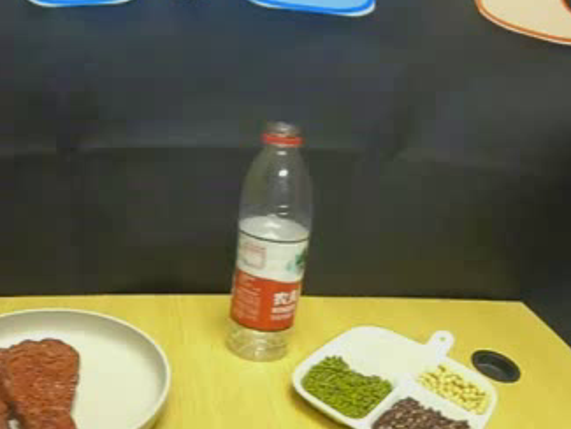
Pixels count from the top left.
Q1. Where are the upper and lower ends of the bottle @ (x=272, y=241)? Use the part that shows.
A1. (x=281, y=123) and (x=255, y=359)

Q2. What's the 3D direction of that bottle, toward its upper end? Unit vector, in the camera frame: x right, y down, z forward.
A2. x=0.11, y=-0.99, z=-0.10

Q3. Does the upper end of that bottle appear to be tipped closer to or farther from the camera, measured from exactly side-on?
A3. Closer to the camera.

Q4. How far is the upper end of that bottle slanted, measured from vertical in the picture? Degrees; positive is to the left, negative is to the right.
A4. -6

